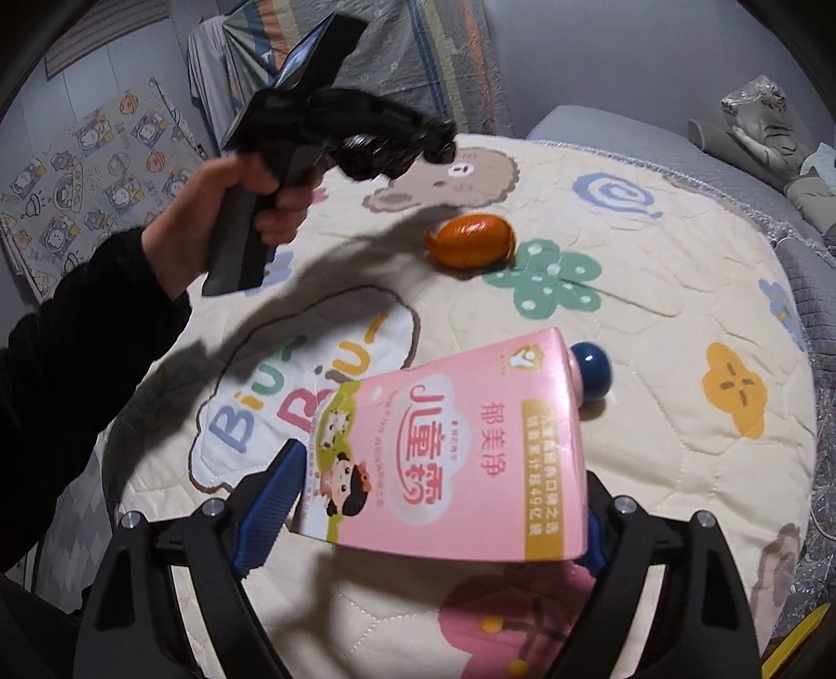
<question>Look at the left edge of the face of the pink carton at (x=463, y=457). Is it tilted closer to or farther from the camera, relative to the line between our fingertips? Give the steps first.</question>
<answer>Normal (right, down, forward): x=-0.47, y=-0.54, z=-0.70
Line between the fingertips: x=1.00, y=0.00, z=0.00
Result: farther</answer>
